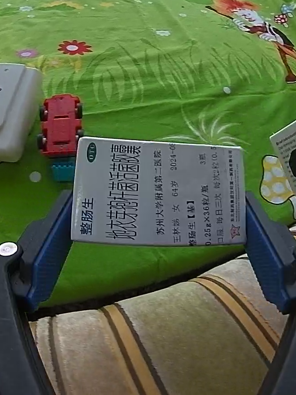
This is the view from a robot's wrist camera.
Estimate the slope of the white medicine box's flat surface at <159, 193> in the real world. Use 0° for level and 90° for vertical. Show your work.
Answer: Normal (right, down, forward): (0.11, -0.10, -0.99)
Up: (0.18, -0.38, -0.91)
Result: 17°
